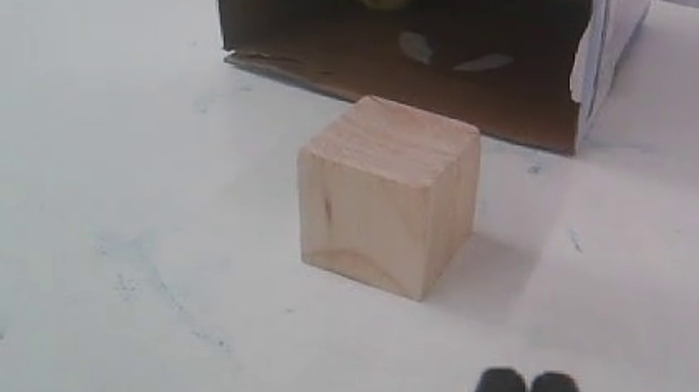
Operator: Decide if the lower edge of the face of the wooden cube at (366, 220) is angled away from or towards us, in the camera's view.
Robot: away
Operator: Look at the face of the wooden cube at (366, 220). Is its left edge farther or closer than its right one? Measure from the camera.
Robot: farther
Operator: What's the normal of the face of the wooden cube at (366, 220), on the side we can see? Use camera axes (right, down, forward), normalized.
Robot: (-0.49, 0.48, -0.73)
